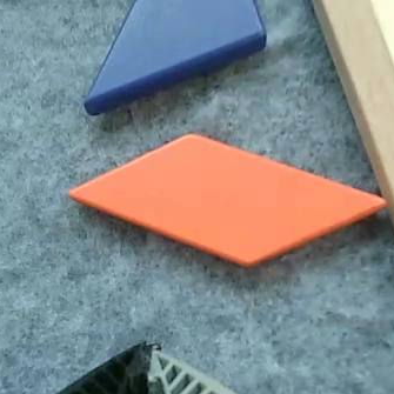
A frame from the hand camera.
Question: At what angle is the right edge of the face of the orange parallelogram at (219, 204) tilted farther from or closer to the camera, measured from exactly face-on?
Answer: closer by 4°

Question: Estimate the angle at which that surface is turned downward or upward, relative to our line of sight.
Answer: up by 10°

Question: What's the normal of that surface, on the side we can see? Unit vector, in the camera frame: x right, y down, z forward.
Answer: [-0.11, -0.19, -0.97]

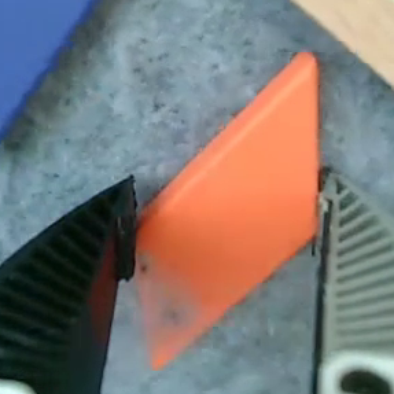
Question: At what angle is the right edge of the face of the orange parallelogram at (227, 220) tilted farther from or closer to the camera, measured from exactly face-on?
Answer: farther by 3°

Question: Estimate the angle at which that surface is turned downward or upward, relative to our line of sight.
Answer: down by 35°

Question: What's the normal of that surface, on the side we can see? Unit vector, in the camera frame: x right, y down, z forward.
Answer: [0.00, 0.55, -0.84]

